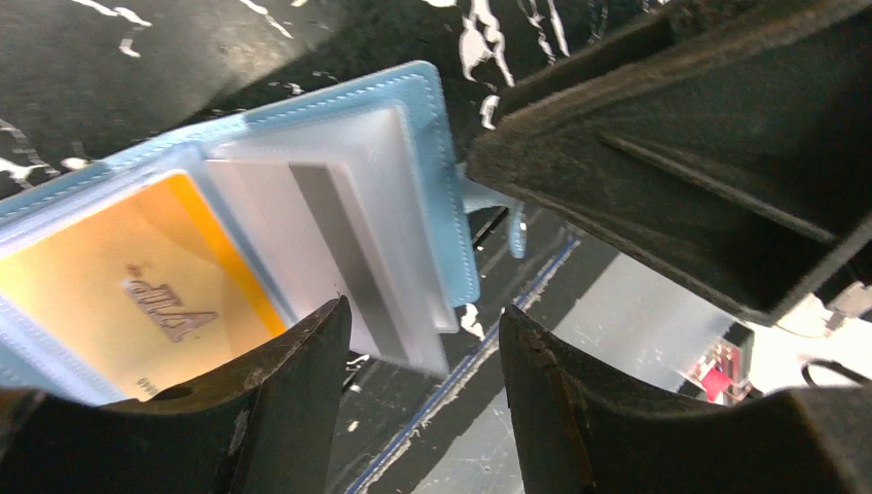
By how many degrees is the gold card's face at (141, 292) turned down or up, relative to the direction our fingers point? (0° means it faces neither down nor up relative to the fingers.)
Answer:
19° up
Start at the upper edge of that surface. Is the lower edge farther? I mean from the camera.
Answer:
Yes
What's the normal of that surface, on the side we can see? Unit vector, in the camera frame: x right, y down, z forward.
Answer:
[0.59, 0.42, -0.69]
